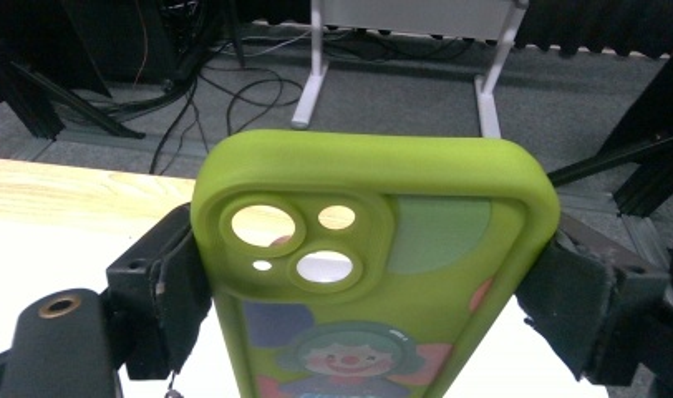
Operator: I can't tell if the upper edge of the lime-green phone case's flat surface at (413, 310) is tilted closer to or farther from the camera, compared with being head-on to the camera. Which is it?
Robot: Closer.
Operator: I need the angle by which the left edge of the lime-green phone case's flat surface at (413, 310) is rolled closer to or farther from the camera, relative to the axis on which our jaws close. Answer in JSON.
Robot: {"direction": "none", "degrees": 0}
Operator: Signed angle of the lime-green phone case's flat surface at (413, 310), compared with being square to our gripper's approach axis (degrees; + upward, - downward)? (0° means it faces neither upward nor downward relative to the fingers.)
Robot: -19
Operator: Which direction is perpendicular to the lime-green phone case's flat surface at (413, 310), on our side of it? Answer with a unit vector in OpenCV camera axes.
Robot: x=0.02, y=0.60, z=-0.80
